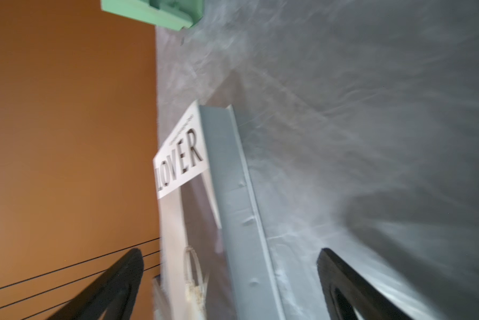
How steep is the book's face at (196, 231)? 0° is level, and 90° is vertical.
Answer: 1 degree.
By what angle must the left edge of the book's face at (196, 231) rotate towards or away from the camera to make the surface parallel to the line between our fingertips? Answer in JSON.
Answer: {"turn": "towards", "degrees": 53}
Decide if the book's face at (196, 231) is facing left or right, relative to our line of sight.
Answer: Left.
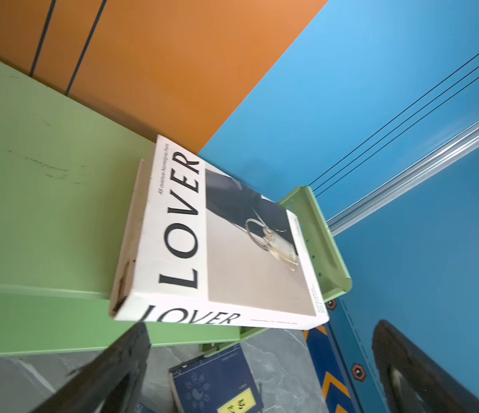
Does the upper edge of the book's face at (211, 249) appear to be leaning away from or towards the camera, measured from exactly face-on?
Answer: Away.
